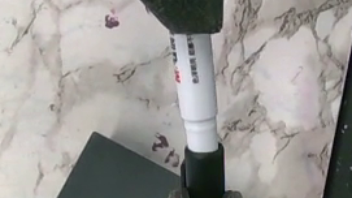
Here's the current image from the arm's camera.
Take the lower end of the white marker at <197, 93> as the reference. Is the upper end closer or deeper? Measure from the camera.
closer
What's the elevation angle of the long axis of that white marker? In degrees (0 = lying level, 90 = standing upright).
40°
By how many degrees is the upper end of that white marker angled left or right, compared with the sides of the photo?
left by 7°
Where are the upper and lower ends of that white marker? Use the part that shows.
<190, 33> and <204, 152>
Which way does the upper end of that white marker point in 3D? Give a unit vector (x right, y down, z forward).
x=-0.13, y=-0.90, z=-0.43
